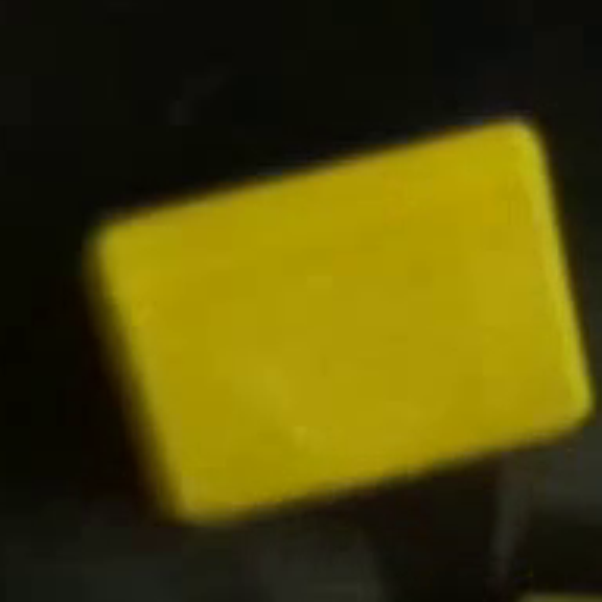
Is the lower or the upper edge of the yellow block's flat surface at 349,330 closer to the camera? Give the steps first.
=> Normal (right, down, forward): x=0.08, y=0.41, z=-0.91
Result: Upper
